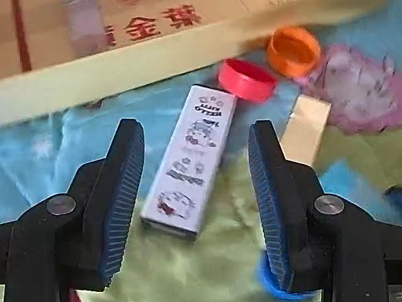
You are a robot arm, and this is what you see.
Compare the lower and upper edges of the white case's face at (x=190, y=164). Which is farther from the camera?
Upper
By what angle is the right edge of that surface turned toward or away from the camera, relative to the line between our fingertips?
3 deg away
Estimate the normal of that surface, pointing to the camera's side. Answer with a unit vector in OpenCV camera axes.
x=0.07, y=-0.50, z=-0.87
